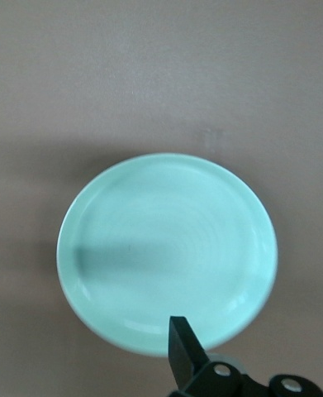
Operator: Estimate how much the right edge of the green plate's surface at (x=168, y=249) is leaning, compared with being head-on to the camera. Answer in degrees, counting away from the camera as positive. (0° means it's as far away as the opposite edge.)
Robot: 6
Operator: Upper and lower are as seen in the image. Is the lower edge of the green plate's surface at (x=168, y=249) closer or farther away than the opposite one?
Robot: Farther away
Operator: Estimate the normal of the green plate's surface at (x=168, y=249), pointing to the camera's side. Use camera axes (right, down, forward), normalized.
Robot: x=0.08, y=0.23, z=-0.97
